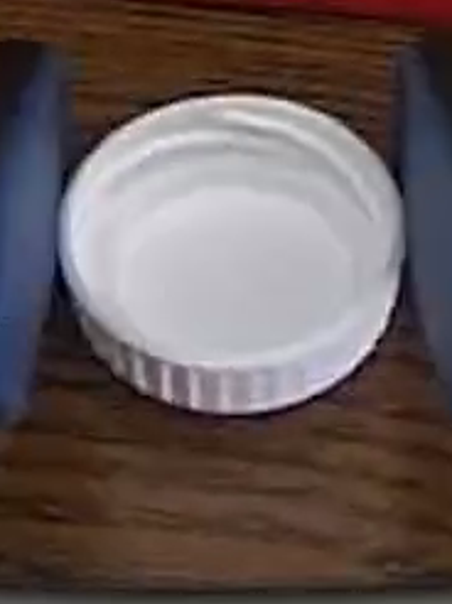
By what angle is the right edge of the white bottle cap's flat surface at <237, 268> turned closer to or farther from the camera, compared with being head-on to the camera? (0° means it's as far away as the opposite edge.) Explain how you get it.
Normal (right, down, forward): [0.00, 0.20, -0.98]
Result: 1 deg farther
